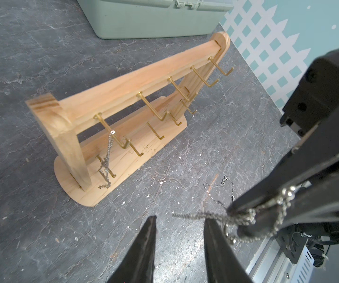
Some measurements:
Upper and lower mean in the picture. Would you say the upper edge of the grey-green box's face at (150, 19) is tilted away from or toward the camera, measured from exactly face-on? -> Toward
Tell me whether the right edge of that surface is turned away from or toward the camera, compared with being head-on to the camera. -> Away
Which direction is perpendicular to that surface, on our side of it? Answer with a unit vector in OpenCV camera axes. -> (0.44, 0.90, -0.01)
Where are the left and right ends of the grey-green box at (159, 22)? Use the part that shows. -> (84, 24) and (231, 20)
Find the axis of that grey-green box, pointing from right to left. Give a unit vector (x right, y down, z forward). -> (-0.80, 0.39, -0.46)
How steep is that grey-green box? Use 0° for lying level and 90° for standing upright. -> 3 deg
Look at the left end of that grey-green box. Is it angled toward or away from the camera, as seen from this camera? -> Toward
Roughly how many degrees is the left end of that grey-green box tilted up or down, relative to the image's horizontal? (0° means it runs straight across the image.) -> Down by 2 deg
